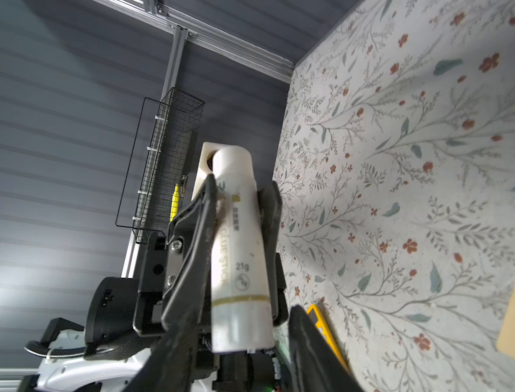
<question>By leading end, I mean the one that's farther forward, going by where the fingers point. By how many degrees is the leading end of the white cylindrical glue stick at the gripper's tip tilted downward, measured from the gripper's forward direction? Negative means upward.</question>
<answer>-32</answer>
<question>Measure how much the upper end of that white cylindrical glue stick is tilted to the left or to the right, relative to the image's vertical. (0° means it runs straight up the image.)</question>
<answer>Left by 1°</answer>
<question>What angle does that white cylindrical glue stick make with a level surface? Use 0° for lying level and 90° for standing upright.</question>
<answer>3°</answer>
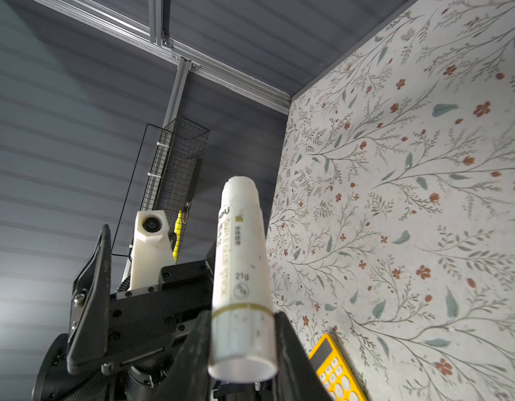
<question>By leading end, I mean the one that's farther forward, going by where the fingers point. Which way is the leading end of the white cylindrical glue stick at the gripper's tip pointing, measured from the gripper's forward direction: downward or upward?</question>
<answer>Up</answer>
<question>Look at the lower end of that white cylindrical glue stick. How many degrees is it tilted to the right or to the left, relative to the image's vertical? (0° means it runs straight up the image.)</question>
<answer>Right by 2°</answer>
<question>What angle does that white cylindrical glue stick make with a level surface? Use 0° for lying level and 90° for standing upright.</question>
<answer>4°</answer>
